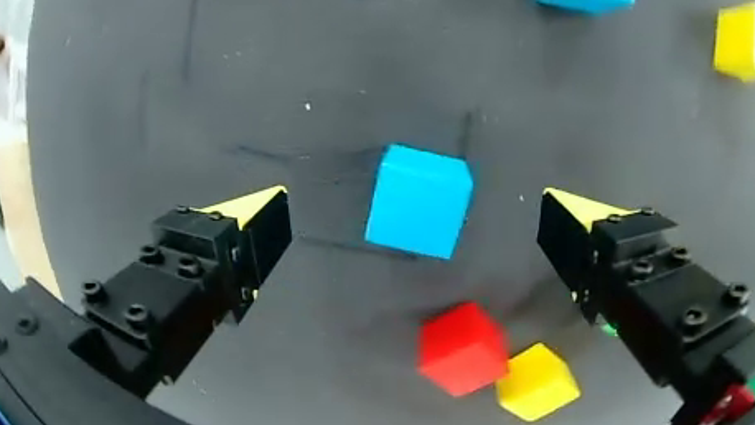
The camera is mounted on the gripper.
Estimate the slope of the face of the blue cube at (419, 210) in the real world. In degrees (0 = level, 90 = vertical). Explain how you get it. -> Normal (right, down, forward): [-0.14, 0.34, -0.93]
Up: [-0.15, 0.38, -0.91]
Result: 2 degrees
